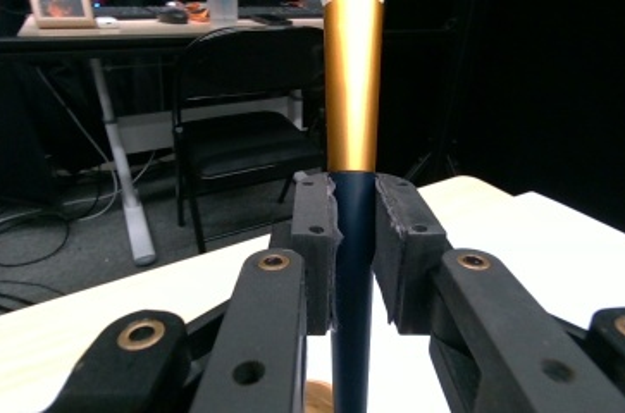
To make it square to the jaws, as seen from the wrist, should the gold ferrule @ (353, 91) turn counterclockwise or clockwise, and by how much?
Turn it 1 degree counterclockwise.
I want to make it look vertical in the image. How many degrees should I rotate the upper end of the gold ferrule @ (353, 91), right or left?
Turn it 2 degrees left.
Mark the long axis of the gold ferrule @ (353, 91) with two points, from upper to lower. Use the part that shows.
(355, 0) and (351, 171)
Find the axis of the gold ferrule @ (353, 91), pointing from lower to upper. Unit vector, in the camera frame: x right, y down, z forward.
[0.02, -0.99, -0.10]
